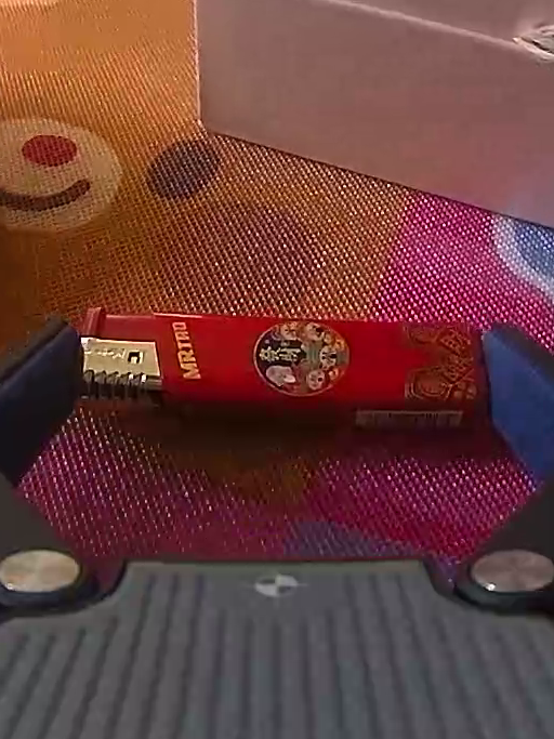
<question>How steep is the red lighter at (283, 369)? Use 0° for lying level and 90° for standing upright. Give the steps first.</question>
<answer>Ends: right (488, 384); left (78, 344)
Axis, left to right (right, down, forward): (0.99, 0.10, -0.04)
Up: (0.03, -0.55, -0.84)
Result: 1 deg</answer>
